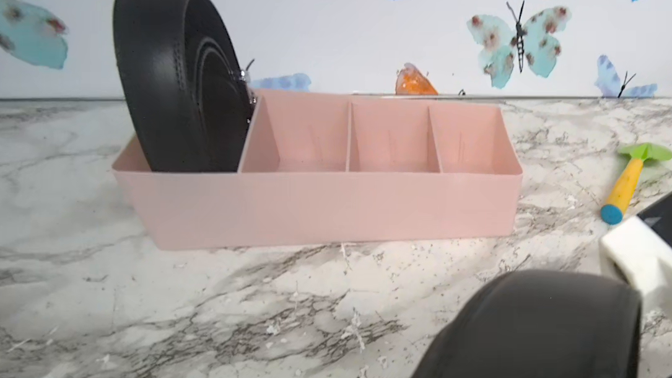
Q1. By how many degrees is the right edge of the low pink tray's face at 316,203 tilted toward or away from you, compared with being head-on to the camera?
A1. 4° toward

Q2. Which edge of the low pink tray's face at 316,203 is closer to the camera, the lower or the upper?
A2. upper

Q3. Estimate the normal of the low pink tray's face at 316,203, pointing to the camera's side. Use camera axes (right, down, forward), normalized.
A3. [-0.04, 0.65, -0.76]

